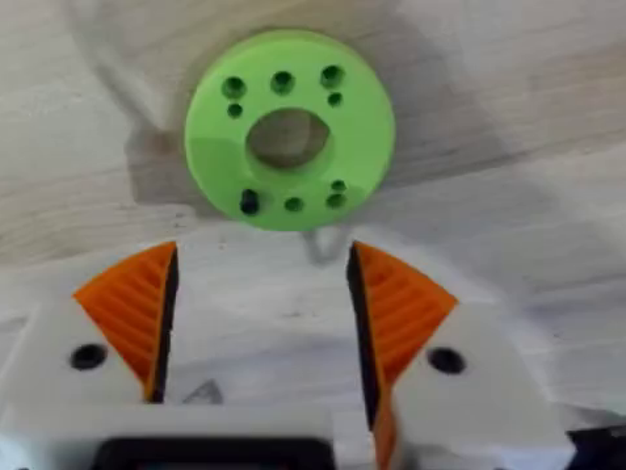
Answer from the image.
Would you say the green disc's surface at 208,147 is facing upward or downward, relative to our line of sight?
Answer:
down
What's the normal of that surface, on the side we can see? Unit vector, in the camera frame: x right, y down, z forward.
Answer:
(0.08, 0.60, -0.80)
